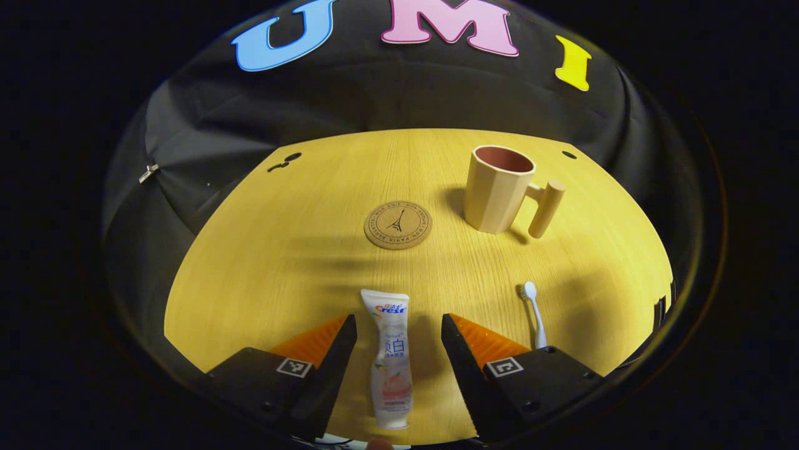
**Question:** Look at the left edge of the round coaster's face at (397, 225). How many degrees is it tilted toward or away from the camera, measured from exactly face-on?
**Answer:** away by 6 degrees

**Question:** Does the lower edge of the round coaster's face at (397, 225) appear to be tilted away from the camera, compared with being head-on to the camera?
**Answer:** no

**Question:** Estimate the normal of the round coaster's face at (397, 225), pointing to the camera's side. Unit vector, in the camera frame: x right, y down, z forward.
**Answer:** [-0.08, -0.65, -0.75]

